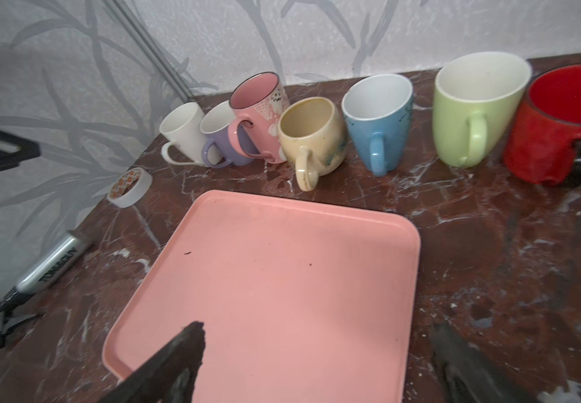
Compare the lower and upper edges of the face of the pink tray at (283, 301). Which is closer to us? lower
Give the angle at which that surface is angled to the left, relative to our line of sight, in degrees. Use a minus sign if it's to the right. 25
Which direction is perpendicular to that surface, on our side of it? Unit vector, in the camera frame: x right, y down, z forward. (-0.38, -0.56, -0.73)
